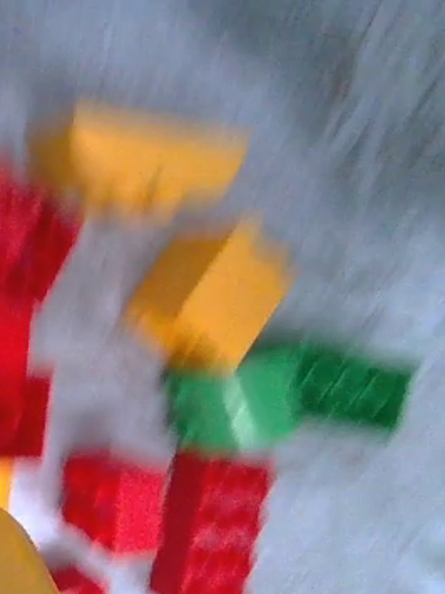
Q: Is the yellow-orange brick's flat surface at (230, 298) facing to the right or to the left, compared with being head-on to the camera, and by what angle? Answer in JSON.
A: {"direction": "right", "degrees": 42}
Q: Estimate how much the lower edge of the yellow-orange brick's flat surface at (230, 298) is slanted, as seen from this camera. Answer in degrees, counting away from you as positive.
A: 3
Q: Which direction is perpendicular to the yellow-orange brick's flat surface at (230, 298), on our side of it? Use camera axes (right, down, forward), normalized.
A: x=0.67, y=0.03, z=-0.74
